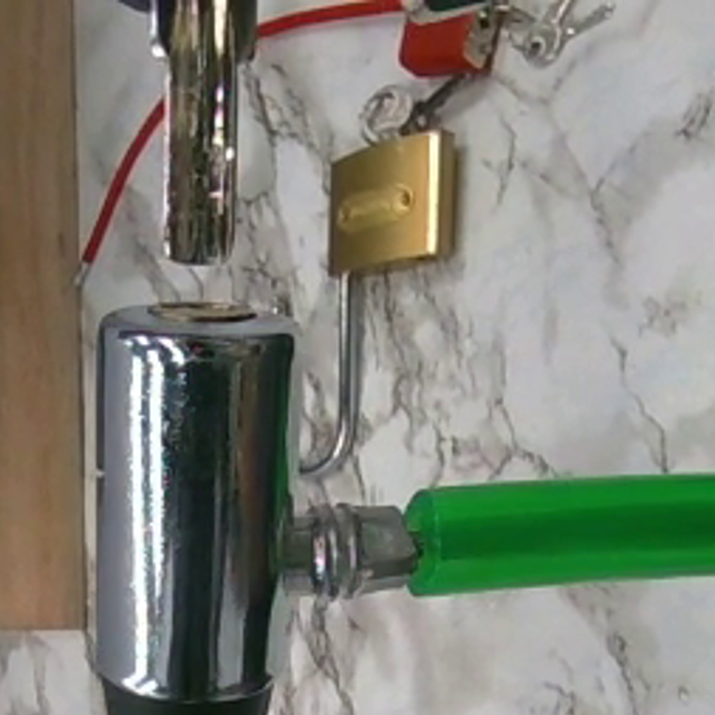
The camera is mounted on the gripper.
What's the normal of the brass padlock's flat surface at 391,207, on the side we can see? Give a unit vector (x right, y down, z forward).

x=-0.65, y=-0.11, z=-0.75

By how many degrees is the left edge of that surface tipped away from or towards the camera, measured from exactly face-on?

40° away

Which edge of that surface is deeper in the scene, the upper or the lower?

upper

